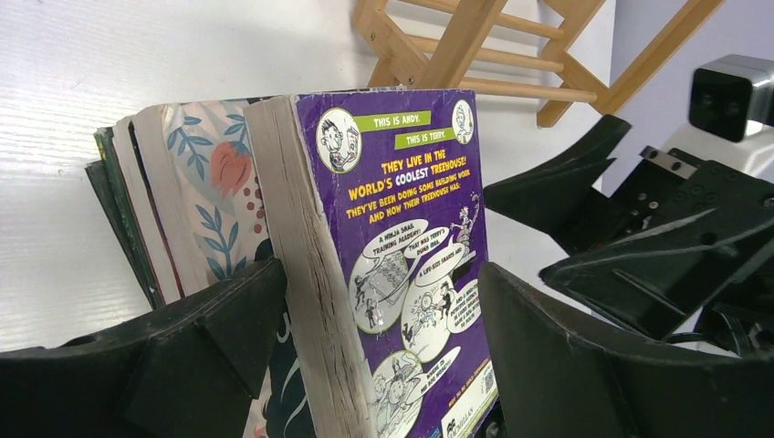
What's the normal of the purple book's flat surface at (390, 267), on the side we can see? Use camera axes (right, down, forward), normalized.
x=0.76, y=0.03, z=-0.65
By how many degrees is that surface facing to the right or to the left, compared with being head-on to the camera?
To the right by 50°.
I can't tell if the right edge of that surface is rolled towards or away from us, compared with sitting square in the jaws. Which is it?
Away from us.
